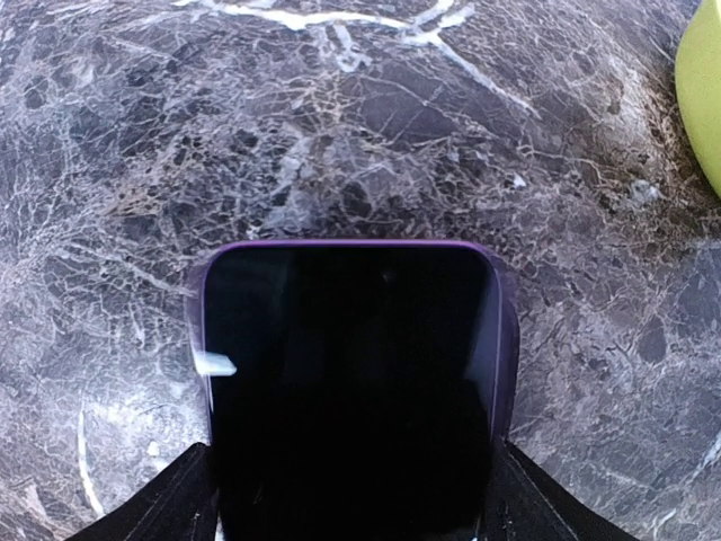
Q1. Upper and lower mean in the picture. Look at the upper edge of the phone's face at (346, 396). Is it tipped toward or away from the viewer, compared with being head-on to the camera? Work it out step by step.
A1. Normal (right, down, forward): (0.03, 0.07, -1.00)
Result: toward

